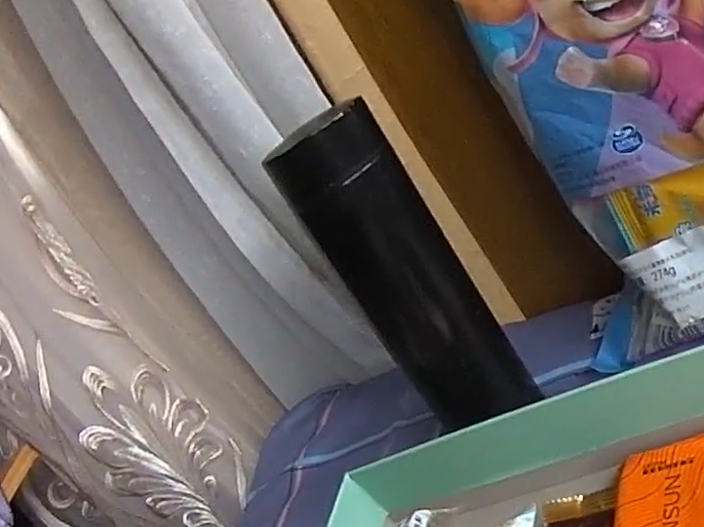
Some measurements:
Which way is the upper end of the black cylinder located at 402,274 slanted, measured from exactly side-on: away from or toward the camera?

Toward.

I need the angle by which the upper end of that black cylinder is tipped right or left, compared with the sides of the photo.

32° left.

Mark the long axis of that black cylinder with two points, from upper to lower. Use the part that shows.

311,120 and 499,426

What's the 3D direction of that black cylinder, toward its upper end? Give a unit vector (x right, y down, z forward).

x=-0.53, y=-0.80, z=-0.28

